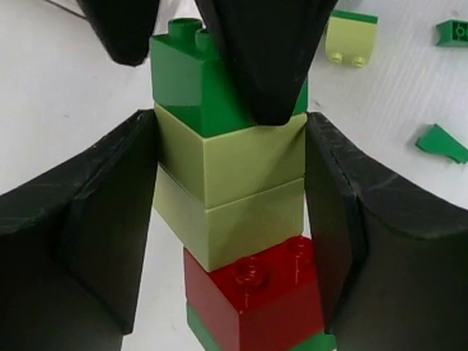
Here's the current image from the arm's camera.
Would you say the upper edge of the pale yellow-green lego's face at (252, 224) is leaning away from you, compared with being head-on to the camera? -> No
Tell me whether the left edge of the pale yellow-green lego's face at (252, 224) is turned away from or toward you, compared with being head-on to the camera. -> Toward
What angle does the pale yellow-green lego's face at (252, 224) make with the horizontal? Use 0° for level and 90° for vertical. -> 47 deg
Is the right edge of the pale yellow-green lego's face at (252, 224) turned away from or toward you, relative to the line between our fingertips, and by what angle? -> Away by 30 deg
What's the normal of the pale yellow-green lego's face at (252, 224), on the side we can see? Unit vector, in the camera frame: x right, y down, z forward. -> x=0.48, y=0.41, z=-0.78
